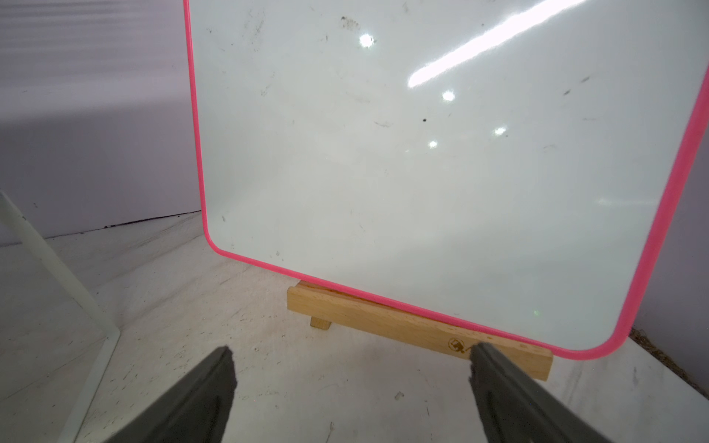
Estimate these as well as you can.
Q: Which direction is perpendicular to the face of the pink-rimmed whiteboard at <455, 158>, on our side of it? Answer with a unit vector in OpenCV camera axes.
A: [-0.37, 0.23, -0.90]
